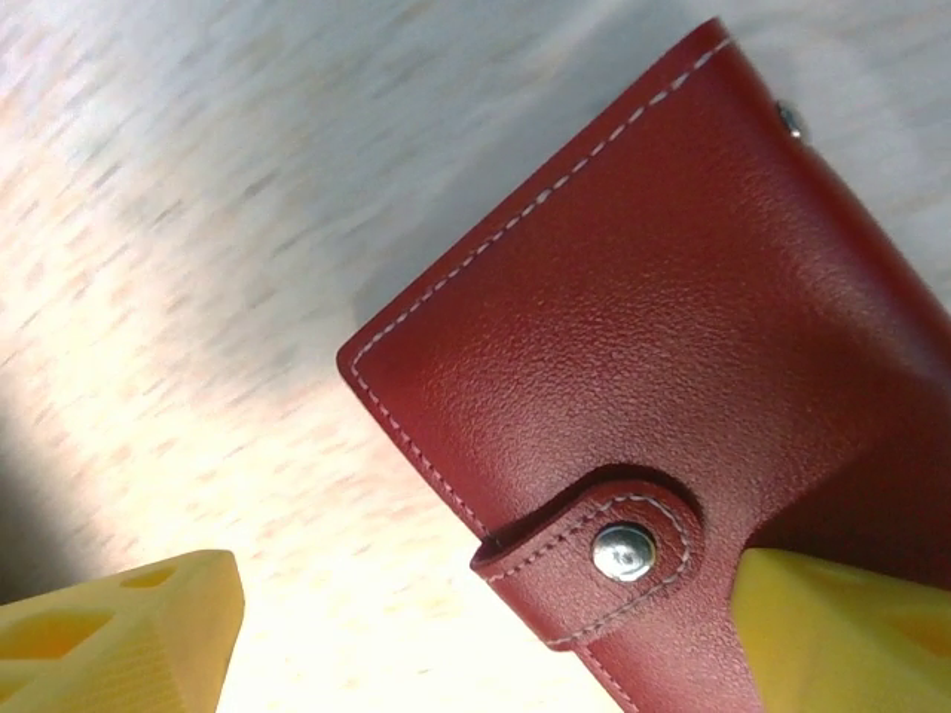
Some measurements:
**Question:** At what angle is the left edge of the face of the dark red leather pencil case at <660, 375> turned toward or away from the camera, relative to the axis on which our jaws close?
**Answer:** away by 16°

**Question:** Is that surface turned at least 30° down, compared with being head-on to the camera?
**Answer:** no

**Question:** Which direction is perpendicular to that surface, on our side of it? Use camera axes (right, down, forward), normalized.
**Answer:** (-0.29, 0.27, -0.92)

